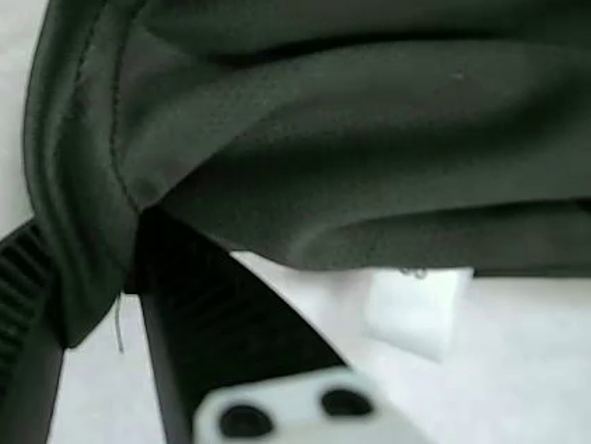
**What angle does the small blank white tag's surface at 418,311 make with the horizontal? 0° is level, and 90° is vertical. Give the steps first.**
Normal (right, down, forward): x=0.08, y=0.45, z=-0.89
Up: x=0.15, y=0.42, z=-0.90
Result: 4°

